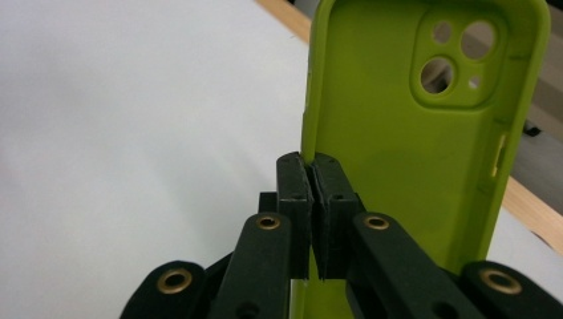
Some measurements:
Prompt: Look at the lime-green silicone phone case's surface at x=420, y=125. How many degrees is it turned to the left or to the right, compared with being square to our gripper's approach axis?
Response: 1° to the left

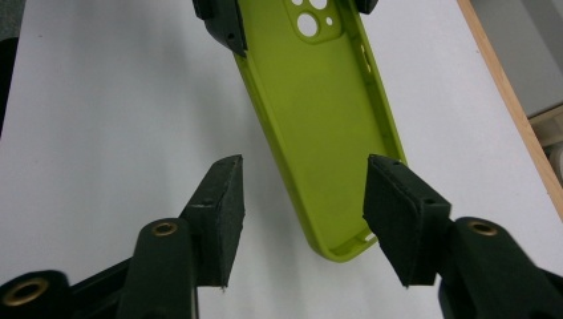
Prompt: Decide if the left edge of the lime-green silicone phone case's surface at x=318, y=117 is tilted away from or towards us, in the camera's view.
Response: towards us

